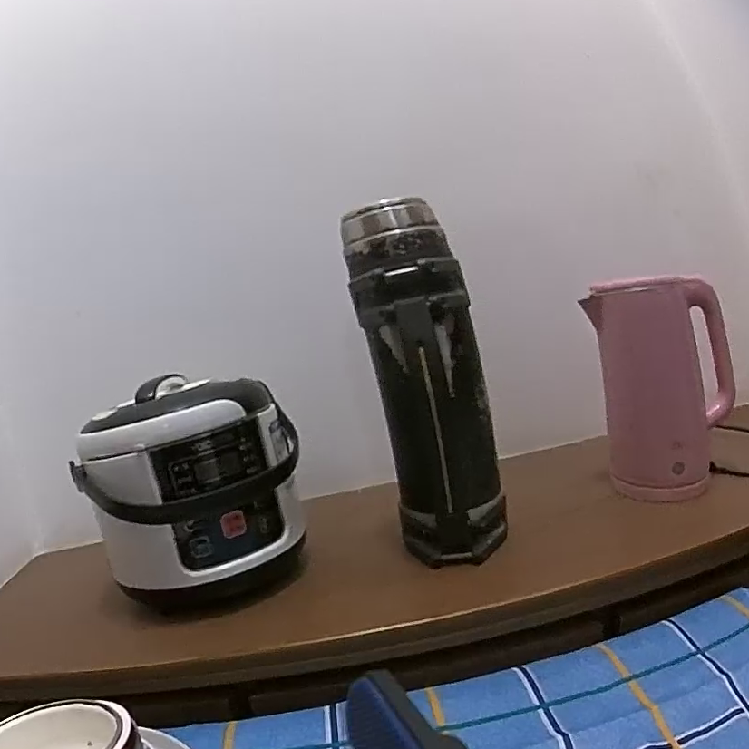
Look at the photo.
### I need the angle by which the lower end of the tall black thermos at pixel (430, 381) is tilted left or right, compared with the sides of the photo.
12° right

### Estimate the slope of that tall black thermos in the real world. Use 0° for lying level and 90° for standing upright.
88°

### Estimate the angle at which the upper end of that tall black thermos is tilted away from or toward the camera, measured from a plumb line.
2° away from the camera

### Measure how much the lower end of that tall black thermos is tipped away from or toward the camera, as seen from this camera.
7° away from the camera

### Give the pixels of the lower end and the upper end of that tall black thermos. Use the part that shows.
(456, 567) and (379, 201)

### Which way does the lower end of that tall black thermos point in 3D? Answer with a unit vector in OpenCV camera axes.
x=0.21, y=0.97, z=0.08

